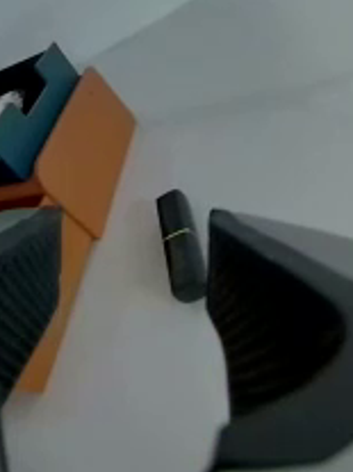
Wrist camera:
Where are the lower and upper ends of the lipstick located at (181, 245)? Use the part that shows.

(192, 302) and (170, 190)

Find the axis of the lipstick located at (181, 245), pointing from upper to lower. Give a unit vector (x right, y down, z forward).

[0.16, 0.84, -0.52]

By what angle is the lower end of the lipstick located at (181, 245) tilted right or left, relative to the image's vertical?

Right by 11°

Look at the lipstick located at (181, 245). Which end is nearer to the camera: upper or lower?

Lower

